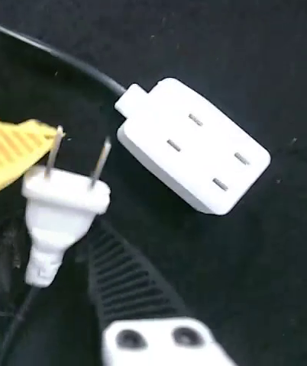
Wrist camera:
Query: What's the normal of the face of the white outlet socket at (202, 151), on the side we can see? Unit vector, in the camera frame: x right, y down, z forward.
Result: [0.26, 0.01, -0.97]
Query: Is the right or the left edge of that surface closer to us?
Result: Left.
